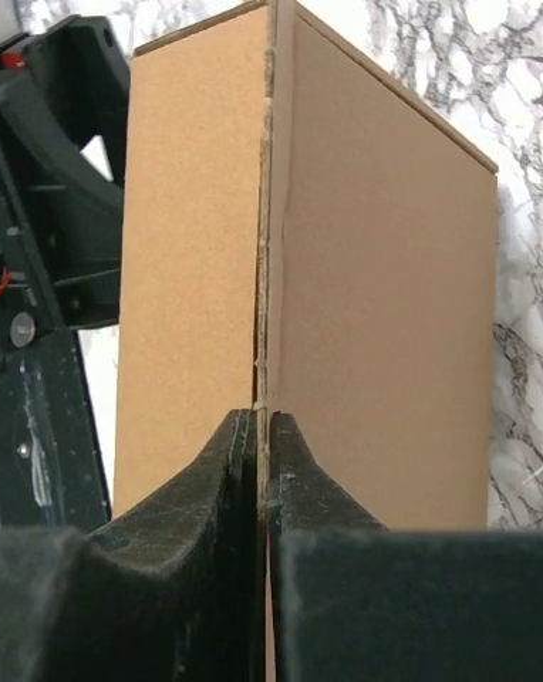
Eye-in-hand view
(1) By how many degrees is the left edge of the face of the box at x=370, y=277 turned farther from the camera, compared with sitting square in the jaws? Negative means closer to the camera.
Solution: -55
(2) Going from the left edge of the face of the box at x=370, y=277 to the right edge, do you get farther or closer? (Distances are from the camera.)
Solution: Farther.
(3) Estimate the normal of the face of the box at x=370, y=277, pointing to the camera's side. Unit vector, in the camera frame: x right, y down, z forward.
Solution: [0.80, -0.01, -0.60]
